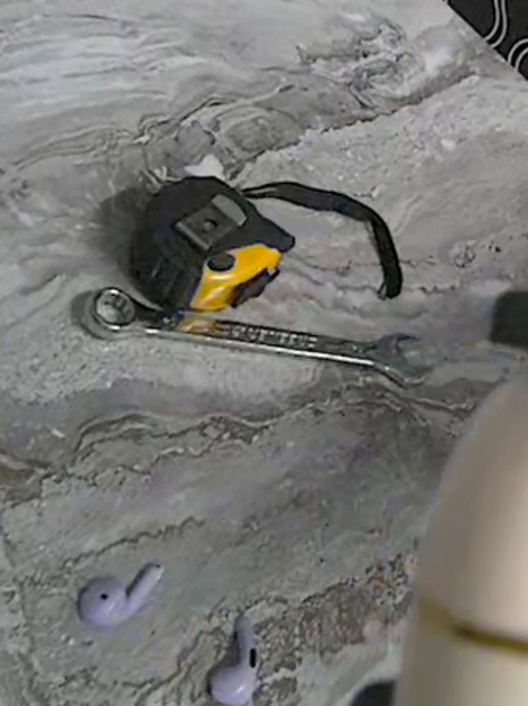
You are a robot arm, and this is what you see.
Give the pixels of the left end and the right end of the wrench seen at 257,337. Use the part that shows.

75,309 and 424,363

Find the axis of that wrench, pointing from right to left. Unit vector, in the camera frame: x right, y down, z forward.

x=-0.93, y=-0.16, z=-0.32

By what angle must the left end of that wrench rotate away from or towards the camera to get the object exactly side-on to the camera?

turn it 19° away from the camera

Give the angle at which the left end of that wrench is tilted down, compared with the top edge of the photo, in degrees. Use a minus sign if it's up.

-9

